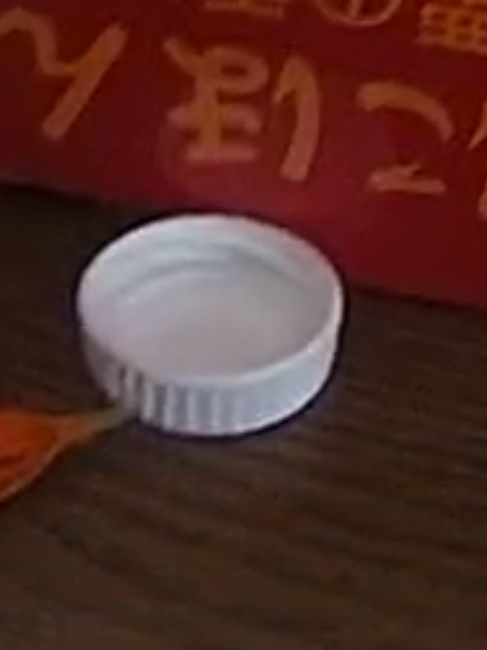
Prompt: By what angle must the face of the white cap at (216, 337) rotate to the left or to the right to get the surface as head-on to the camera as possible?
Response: turn it left by 4 degrees

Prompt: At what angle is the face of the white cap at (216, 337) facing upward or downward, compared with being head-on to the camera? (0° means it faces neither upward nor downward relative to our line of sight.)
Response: up by 36 degrees

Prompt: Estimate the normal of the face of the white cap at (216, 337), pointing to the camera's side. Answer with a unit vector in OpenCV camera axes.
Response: (0.07, -0.60, -0.80)

